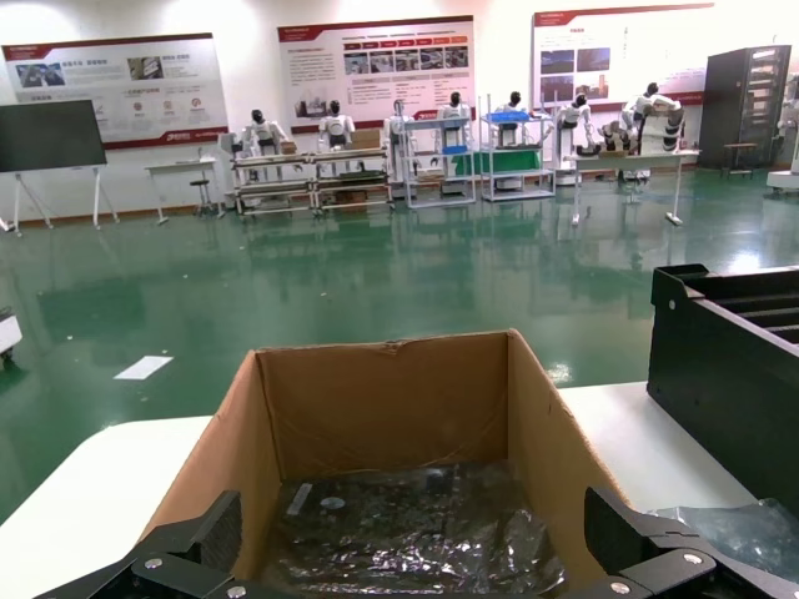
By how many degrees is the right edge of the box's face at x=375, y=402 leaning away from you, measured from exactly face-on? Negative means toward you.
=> -3
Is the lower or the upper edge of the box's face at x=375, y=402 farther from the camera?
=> The lower edge
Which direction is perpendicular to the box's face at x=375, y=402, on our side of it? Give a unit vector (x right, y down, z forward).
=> x=0.00, y=0.30, z=-0.95
